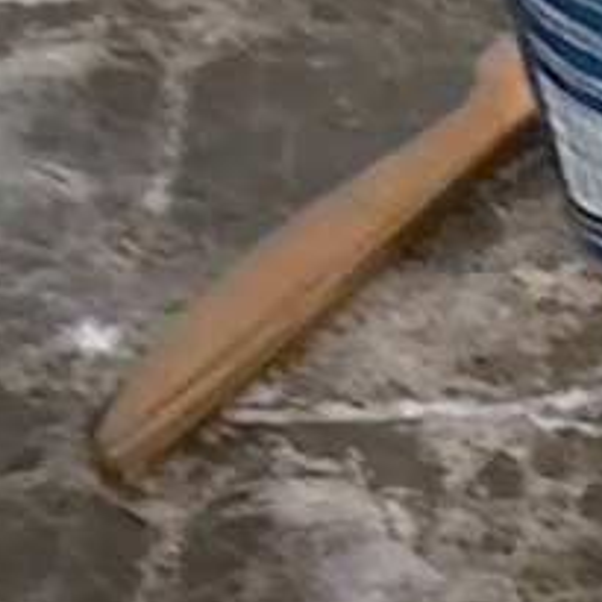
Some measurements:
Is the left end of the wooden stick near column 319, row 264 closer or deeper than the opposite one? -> closer
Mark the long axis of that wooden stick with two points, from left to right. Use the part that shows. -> column 83, row 463 and column 541, row 77
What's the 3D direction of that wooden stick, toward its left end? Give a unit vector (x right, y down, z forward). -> [-0.70, 0.63, -0.34]
